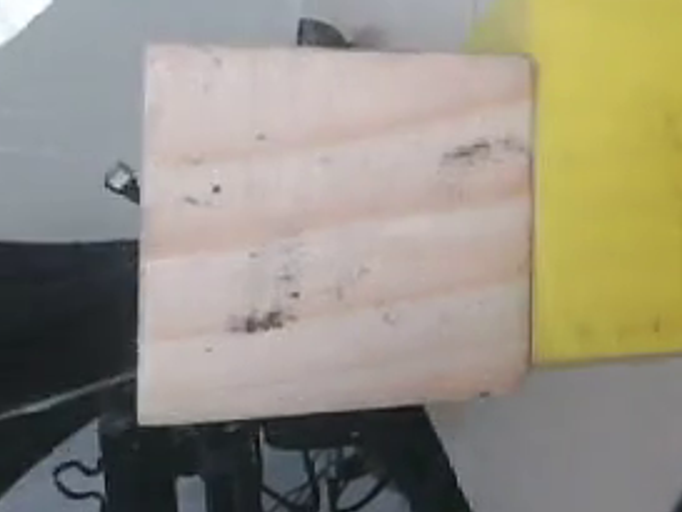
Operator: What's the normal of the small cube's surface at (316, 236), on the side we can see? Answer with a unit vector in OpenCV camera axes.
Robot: x=0.11, y=0.21, z=-0.97
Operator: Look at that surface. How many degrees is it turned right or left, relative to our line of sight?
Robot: Right by 5°
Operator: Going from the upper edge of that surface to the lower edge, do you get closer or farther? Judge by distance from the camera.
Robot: Farther
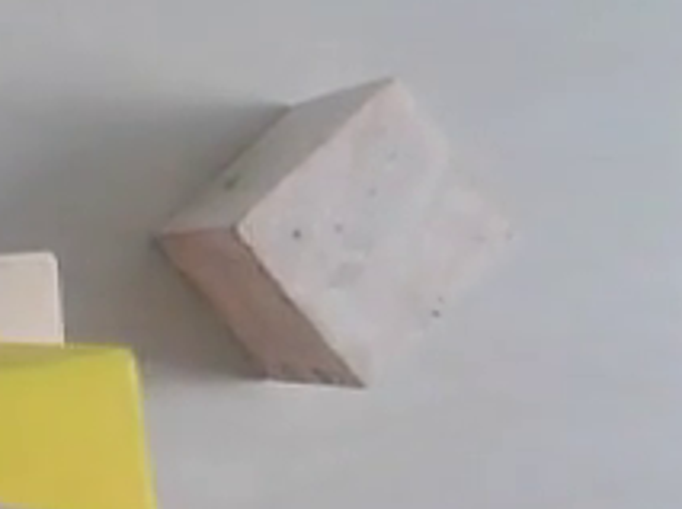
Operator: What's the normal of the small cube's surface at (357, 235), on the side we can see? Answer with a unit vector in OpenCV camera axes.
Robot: x=0.44, y=-0.04, z=-0.90
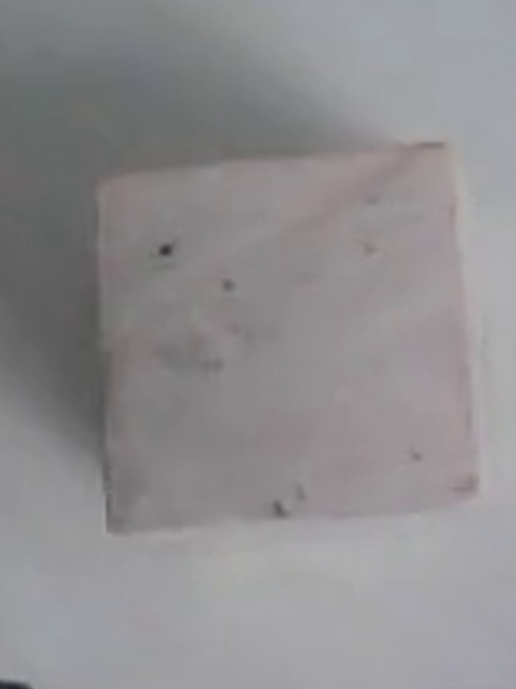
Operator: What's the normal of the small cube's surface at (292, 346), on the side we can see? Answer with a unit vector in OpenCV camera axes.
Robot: x=-0.20, y=-0.16, z=-0.97
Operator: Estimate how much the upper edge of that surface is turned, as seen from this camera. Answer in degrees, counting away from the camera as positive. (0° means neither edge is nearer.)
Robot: 9
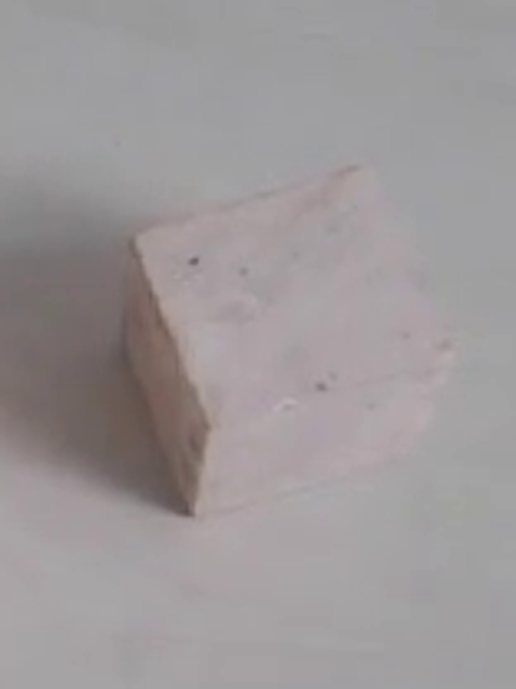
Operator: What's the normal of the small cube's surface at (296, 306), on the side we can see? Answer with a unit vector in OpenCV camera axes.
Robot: x=0.09, y=-0.47, z=-0.88
